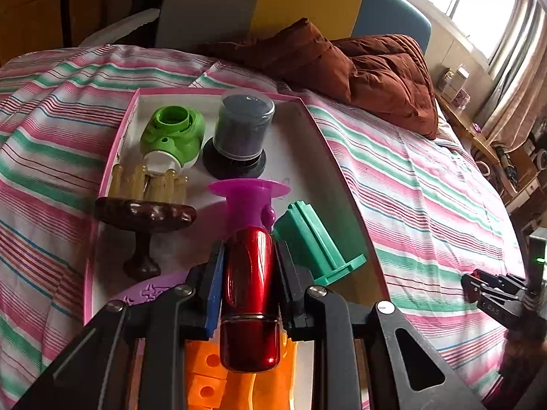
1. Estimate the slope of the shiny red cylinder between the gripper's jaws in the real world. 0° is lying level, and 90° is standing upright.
4°
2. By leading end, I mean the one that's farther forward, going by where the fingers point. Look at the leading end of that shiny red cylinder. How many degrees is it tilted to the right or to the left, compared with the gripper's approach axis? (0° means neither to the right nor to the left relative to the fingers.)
0°
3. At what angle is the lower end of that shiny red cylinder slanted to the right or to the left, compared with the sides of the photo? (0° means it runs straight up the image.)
0°
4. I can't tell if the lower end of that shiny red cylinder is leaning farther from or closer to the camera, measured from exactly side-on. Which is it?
closer to the camera
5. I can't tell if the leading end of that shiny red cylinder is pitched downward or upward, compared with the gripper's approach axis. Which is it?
upward
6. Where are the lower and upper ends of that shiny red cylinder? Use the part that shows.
<248, 372> and <248, 227>
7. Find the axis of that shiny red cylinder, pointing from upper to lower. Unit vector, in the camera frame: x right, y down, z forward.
[0.06, 0.81, -0.58]
